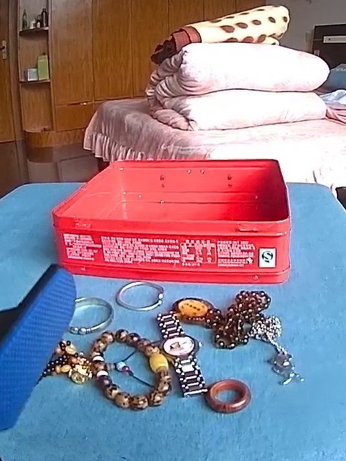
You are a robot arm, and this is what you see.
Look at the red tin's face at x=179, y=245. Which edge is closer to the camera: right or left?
right
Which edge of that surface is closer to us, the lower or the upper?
upper
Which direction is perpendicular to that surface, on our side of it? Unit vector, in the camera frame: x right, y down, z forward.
(-0.19, 0.40, -0.89)
